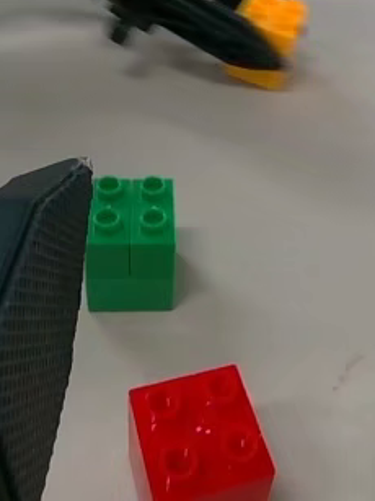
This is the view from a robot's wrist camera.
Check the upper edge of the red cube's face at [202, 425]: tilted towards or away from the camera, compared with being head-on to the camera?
Away from the camera
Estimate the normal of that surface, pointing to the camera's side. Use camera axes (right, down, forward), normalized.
x=0.01, y=-0.60, z=-0.80
